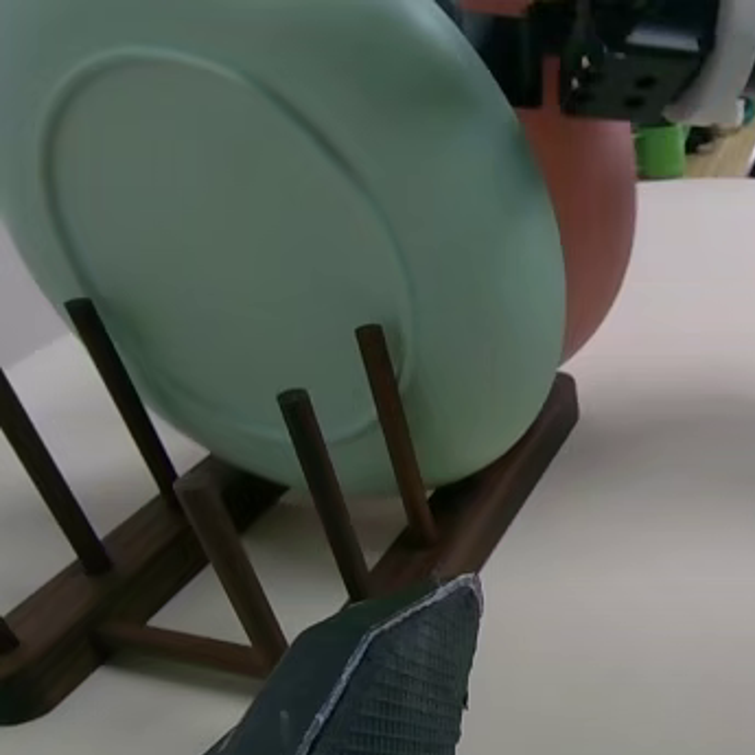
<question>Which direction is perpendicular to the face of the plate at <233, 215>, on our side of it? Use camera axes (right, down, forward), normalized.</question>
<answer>[-0.50, 0.49, -0.72]</answer>
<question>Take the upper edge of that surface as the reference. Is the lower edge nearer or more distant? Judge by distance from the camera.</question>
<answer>More distant</answer>
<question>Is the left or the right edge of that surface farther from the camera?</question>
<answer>Left</answer>
